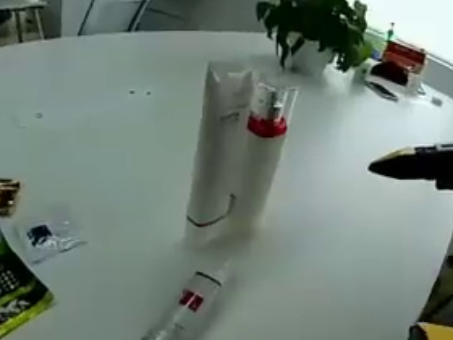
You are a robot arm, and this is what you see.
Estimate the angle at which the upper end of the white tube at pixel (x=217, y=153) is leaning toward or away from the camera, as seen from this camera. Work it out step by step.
Ends: upper (x=233, y=63); lower (x=202, y=243)
Axis, lower to upper (right, down, forward): x=0.16, y=-0.85, z=-0.51
Result: 30° toward
